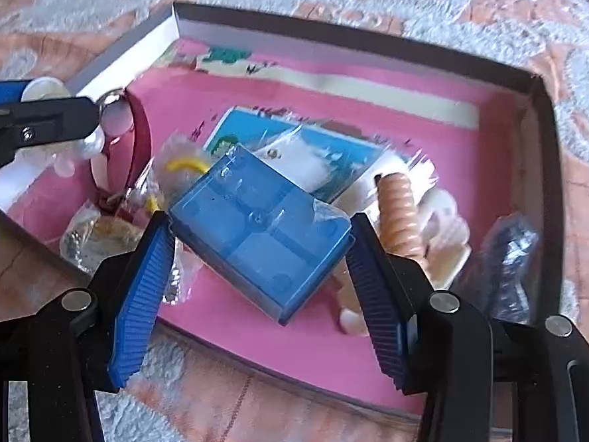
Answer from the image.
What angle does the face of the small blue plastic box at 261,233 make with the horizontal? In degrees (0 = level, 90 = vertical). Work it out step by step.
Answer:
Normal (right, down, forward): (0.03, -0.39, -0.92)
Up: (-0.02, -0.55, -0.83)
Result: 11 deg.
